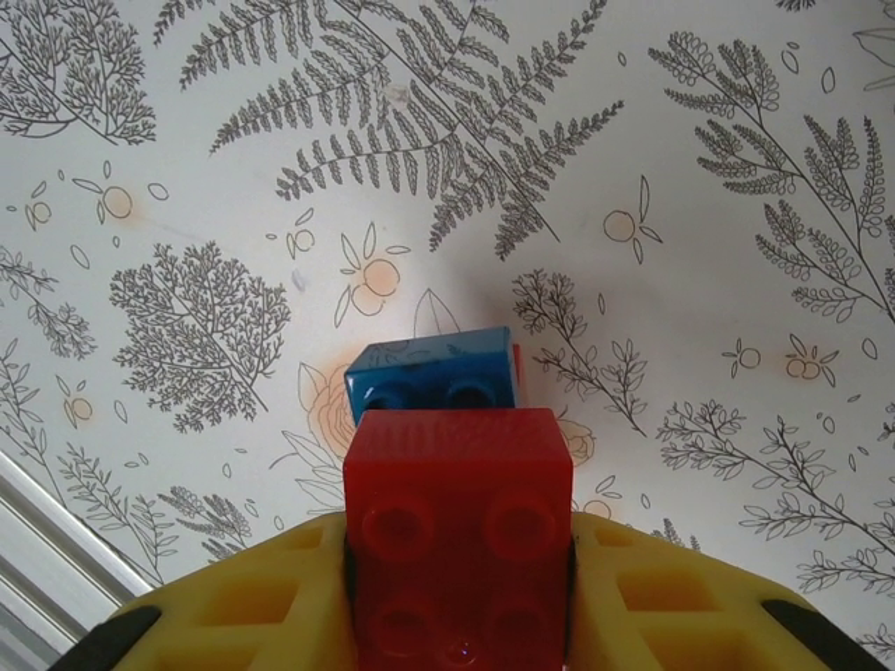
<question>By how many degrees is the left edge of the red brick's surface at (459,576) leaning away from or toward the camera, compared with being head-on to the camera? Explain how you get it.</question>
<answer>Normal (right, down, forward): x=-0.04, y=0.14, z=-0.99
Result: 1 deg away.</answer>
